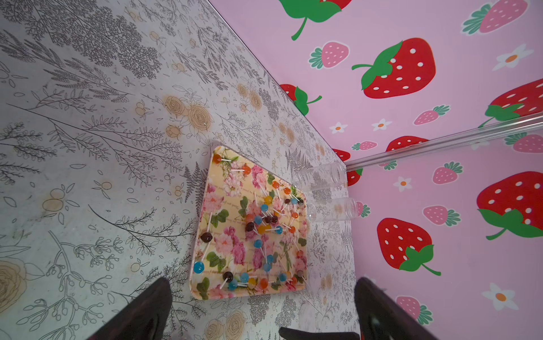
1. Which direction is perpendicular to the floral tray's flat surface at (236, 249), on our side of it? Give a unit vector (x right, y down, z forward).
[0.77, -0.21, -0.60]
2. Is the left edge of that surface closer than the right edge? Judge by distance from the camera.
yes
